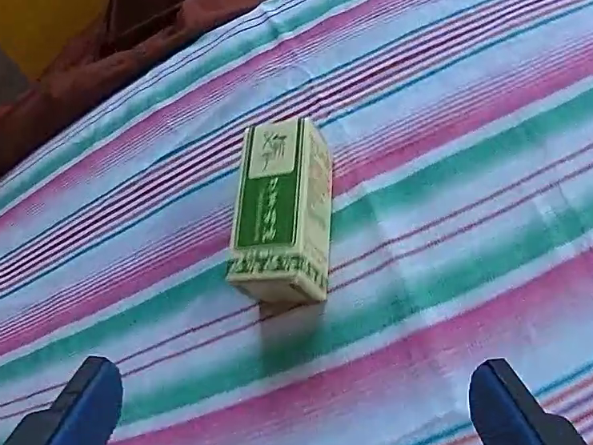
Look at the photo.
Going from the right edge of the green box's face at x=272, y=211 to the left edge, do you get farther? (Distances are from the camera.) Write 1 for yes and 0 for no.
1
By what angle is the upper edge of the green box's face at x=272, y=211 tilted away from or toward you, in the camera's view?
away from me by 28 deg
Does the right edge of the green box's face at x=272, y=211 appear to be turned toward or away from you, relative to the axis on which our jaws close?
toward me
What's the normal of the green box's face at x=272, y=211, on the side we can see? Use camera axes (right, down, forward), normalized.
(-0.36, -0.41, -0.84)
